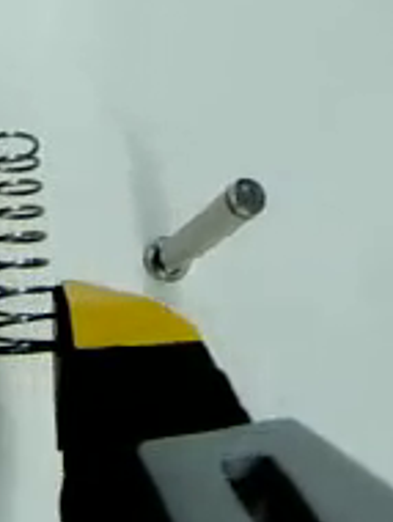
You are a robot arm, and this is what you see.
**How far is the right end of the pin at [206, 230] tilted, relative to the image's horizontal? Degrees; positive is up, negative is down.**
38

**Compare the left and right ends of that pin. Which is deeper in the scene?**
the left end

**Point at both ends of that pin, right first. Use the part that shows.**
[261, 184] and [149, 272]

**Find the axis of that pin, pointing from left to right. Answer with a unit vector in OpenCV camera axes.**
x=0.45, y=-0.31, z=-0.84

